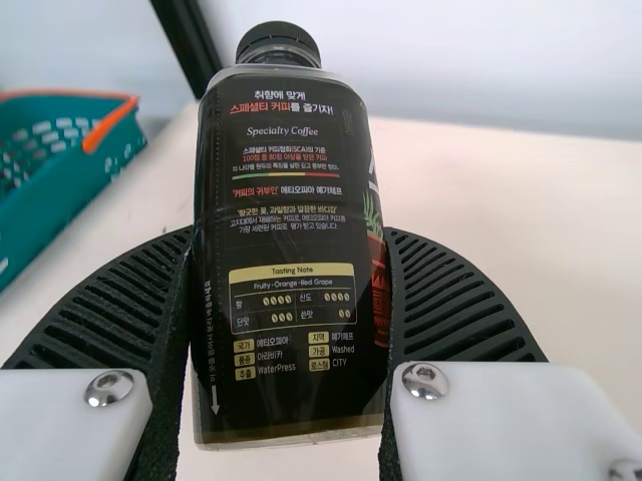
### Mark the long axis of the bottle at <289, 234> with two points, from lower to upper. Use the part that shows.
<300, 443> and <280, 22>

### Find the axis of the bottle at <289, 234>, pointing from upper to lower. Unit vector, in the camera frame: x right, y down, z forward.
(0.07, 0.96, -0.28)

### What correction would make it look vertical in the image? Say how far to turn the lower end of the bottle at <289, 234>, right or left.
turn it 3 degrees left

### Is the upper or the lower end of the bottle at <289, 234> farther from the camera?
upper

